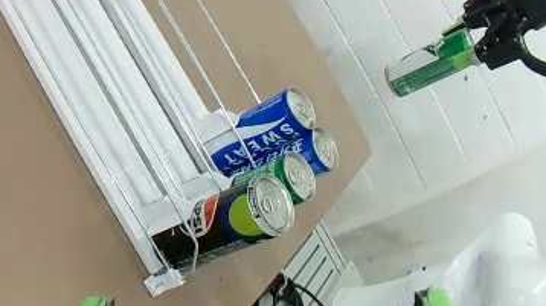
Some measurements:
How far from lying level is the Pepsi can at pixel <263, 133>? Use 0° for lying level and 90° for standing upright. 84 degrees
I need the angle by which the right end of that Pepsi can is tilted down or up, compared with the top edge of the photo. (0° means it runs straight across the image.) Up by 34 degrees
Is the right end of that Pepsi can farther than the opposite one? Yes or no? No
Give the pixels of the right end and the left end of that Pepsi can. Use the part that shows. <310, 101> and <215, 165>
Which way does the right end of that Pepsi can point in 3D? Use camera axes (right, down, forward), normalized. x=0.72, y=-0.46, z=-0.53
